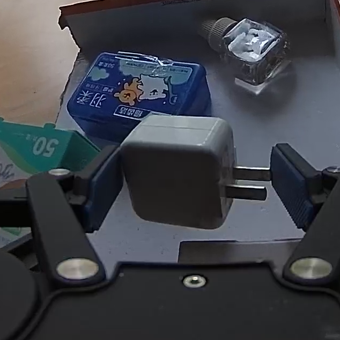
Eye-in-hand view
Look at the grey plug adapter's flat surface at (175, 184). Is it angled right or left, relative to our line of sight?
left

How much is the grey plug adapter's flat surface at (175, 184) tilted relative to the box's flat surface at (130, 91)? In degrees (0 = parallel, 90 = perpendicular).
64°

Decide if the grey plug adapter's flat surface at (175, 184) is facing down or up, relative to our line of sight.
down

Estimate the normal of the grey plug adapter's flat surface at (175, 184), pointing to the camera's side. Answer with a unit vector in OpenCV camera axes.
(-0.31, 0.59, -0.75)

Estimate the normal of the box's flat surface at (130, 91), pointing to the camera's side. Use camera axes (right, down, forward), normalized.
(-0.27, -0.47, -0.84)

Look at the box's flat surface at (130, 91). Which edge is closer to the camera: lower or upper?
the lower edge

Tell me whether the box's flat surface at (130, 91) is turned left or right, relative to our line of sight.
left

